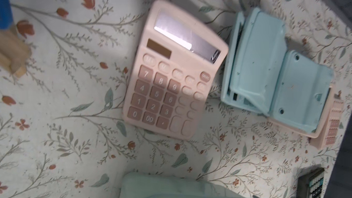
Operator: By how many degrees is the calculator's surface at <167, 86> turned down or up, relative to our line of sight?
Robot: 3 degrees down
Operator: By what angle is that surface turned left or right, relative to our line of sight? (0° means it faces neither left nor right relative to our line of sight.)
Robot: 20 degrees right
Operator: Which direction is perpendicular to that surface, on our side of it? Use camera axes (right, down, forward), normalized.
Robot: [0.38, 0.11, -0.92]
